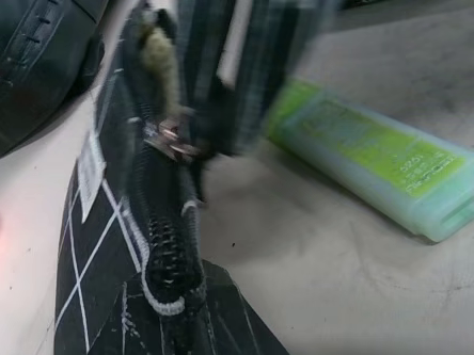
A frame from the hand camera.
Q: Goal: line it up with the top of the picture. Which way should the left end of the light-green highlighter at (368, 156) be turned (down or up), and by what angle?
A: turn it 31 degrees down
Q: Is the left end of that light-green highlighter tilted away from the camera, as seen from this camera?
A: yes
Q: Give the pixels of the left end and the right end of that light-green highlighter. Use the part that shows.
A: (278, 101) and (473, 220)
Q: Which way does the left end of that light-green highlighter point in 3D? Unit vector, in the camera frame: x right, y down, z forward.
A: (-0.40, -0.44, 0.80)
